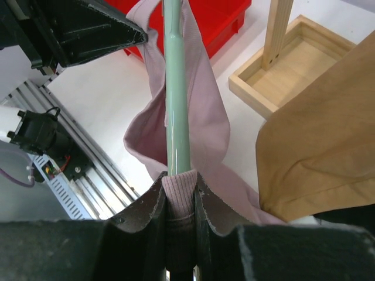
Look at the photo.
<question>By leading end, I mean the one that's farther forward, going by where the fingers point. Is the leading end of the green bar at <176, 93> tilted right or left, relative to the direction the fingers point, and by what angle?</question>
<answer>Left by 4°.</answer>
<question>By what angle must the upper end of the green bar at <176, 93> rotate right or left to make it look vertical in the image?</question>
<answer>Turn it right by 3°.</answer>
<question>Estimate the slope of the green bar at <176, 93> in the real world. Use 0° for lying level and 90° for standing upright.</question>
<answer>1°.</answer>
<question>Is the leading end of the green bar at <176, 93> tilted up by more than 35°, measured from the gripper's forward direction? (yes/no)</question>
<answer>No.</answer>
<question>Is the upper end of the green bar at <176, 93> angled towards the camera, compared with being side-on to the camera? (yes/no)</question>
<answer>No.</answer>
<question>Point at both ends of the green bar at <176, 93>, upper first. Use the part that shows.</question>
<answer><171, 0> and <181, 174></answer>
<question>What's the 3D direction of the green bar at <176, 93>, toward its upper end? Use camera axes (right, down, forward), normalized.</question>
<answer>(-0.07, -0.93, 0.36)</answer>
